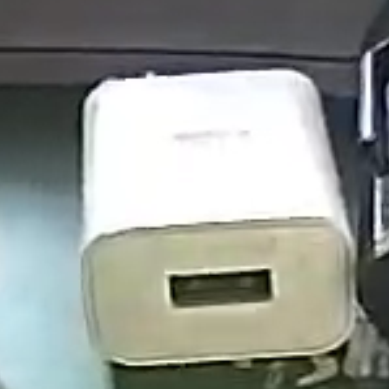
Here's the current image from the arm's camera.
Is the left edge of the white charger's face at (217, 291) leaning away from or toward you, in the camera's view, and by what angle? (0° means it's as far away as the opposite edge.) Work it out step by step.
Normal (right, down, forward): x=0.02, y=0.47, z=-0.88
Result: 2 degrees toward
